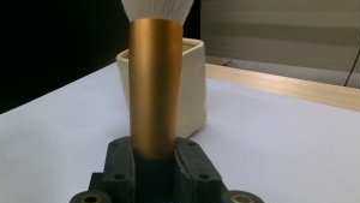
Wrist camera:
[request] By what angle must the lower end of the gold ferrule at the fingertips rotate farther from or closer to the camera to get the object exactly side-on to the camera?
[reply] turn it 4° closer to the camera
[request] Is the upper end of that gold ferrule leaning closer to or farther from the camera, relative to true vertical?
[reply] farther from the camera
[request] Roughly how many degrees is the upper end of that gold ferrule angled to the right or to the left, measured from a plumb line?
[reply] 10° to the right
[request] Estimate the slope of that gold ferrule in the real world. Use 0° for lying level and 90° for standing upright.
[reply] 67°
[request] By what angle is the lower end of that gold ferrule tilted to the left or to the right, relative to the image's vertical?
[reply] 0°
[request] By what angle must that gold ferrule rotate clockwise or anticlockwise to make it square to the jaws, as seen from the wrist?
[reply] turn it 2° clockwise
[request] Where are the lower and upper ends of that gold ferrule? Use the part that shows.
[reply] (154, 158) and (155, 18)
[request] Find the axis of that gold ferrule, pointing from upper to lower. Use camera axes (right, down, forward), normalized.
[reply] [-0.01, 1.00, 0.10]
